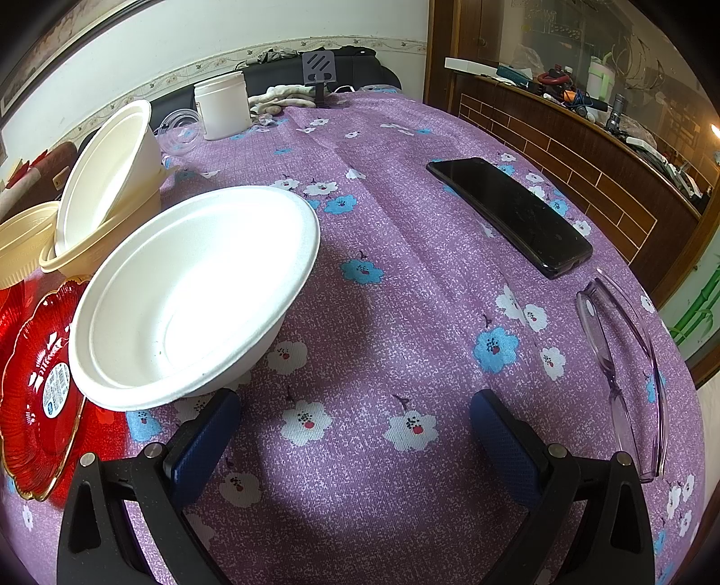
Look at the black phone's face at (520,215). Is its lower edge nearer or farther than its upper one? nearer
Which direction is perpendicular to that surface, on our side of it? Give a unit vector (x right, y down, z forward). x=-0.06, y=-0.62, z=-0.78
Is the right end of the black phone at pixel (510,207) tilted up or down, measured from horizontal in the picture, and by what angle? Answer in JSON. {"direction": "down", "degrees": 39}
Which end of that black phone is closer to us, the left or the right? the right end
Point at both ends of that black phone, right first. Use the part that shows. (580,271) and (432,153)
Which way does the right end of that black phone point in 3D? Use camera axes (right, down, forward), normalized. x=0.42, y=0.69, z=-0.59
